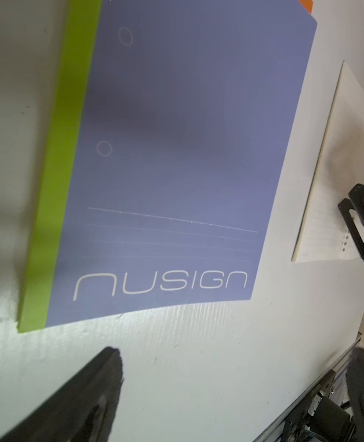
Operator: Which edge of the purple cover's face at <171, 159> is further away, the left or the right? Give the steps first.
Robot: Normal (right, down, forward): (0.55, 0.26, -0.80)
Result: Right
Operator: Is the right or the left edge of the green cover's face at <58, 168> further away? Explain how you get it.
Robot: Normal (right, down, forward): (0.57, 0.26, -0.78)
Result: Right
